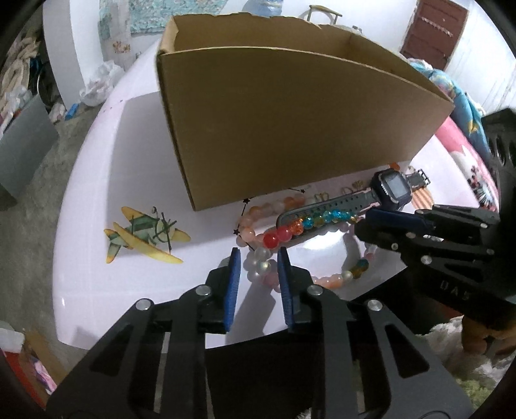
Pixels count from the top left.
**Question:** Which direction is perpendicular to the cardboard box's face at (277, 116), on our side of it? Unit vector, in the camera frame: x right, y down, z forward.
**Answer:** (0.33, 0.86, -0.40)

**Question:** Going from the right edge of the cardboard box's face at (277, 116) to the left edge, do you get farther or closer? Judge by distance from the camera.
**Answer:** closer

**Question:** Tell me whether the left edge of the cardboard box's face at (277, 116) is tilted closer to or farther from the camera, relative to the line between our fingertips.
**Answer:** closer

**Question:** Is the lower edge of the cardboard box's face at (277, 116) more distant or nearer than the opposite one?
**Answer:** more distant

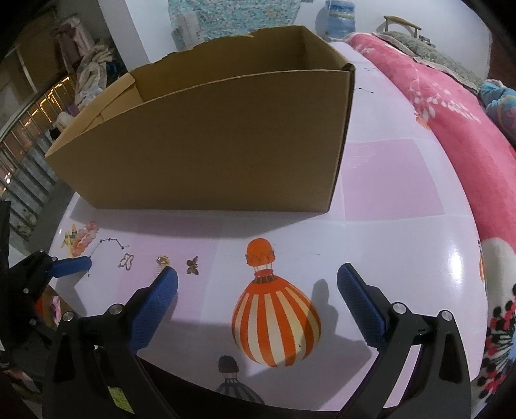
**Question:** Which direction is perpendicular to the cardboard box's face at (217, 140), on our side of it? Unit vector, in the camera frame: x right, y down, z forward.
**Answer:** (-0.11, 0.87, -0.48)

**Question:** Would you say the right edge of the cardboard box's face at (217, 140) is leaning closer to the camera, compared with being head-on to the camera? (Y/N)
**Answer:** Y

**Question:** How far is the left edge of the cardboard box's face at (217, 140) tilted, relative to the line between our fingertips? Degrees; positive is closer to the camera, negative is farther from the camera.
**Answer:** -6

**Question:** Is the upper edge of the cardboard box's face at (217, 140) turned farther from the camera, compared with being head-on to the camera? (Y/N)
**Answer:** N

